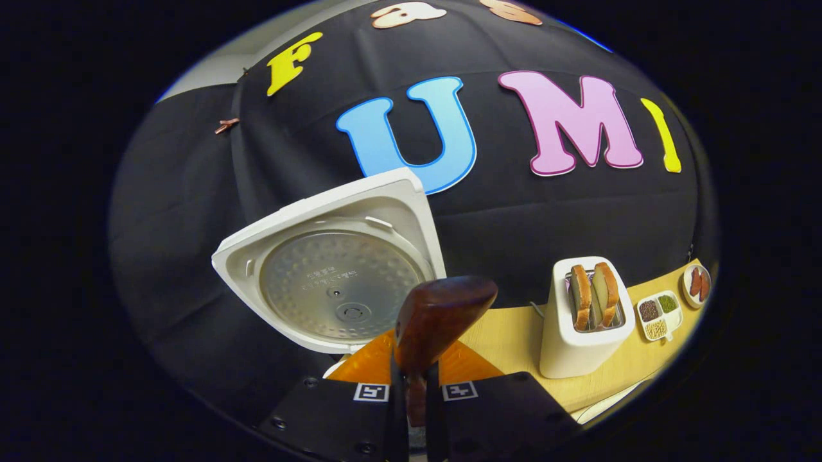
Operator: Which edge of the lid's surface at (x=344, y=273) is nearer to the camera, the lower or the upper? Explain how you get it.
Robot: Normal (right, down, forward): [0.17, 0.44, -0.88]
Result: Upper
